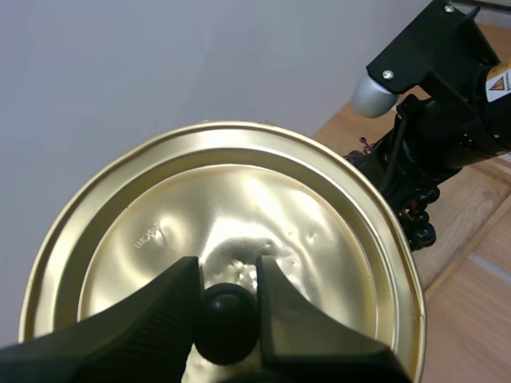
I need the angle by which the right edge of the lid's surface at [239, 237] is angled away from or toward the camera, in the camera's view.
toward the camera by 4°
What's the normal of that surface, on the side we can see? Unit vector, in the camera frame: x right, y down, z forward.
(-0.01, -0.17, -0.99)
